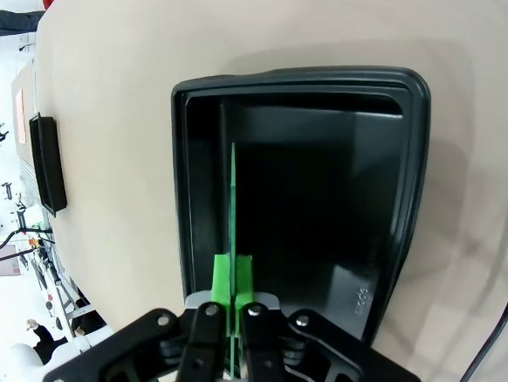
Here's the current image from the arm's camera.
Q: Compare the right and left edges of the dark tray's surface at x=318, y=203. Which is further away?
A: The left edge
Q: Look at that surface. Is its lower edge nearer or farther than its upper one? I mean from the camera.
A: Farther
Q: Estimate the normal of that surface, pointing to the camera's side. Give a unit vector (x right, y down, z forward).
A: x=-0.65, y=0.19, z=-0.73
